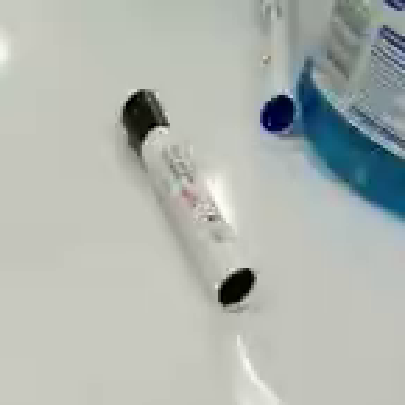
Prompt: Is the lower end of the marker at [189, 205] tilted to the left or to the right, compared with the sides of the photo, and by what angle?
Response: To the right by 29 degrees.

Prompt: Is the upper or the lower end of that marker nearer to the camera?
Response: The lower end.

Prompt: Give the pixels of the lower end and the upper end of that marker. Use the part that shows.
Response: [243, 302] and [128, 97]

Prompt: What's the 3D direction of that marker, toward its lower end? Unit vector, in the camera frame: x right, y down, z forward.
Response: (0.40, 0.56, -0.72)

